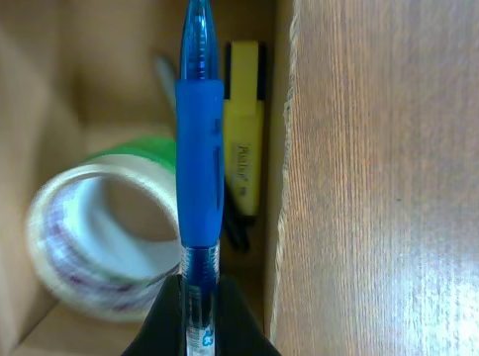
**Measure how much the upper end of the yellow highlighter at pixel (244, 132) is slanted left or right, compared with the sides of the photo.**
0 degrees

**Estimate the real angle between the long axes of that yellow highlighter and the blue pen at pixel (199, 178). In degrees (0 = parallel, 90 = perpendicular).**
3 degrees

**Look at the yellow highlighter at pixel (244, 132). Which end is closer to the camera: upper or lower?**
The upper end

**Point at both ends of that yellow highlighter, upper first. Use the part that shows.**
(244, 41) and (243, 217)

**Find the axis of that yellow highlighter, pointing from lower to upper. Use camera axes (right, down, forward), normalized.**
[0.00, -0.96, -0.27]

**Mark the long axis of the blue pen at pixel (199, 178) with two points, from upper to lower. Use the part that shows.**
(202, 0) and (197, 355)

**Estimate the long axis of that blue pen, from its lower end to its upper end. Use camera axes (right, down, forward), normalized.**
[0.05, -0.97, -0.25]

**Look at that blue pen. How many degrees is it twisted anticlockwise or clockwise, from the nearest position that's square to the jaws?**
Clockwise by 1 degree

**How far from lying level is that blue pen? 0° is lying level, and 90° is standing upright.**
2 degrees

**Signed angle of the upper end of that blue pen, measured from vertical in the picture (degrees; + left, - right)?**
-1

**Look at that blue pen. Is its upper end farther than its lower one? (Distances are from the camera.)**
Nope

